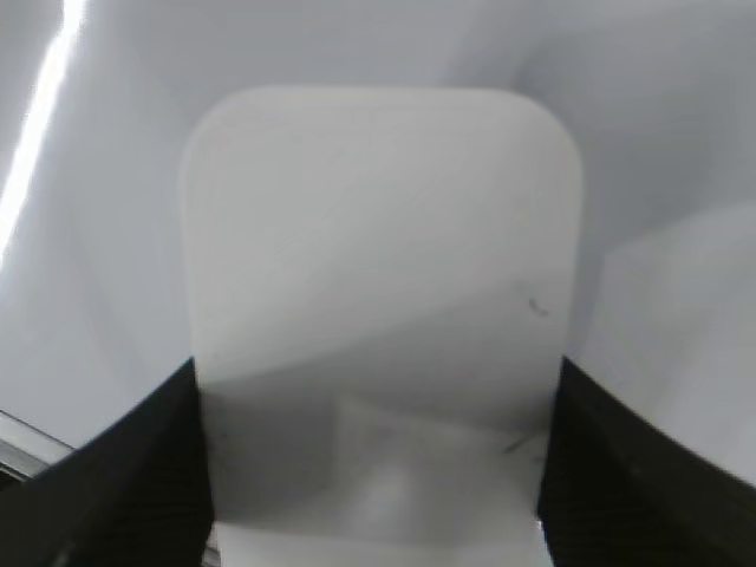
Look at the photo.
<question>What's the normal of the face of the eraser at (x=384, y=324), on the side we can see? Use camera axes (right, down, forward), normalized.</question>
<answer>(-0.02, 0.34, -0.94)</answer>
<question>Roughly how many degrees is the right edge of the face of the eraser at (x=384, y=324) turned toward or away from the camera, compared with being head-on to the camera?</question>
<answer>Toward the camera by 1°.</answer>
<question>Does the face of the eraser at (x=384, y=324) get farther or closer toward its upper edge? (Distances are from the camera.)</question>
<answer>Closer.</answer>
